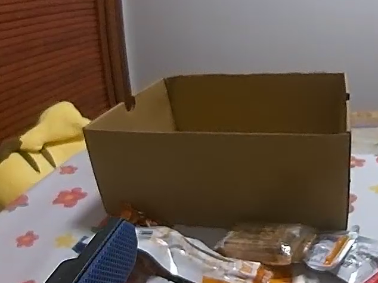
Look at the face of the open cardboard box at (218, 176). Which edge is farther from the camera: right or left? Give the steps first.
Normal (right, down, forward): [-0.37, 0.45, -0.82]
Result: Left

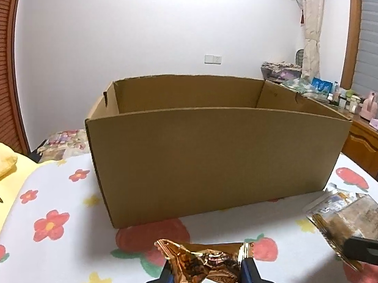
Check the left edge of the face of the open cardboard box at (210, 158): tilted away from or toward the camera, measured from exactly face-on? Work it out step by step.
Normal (right, down, forward): [0.24, 0.45, -0.86]
Result: Toward

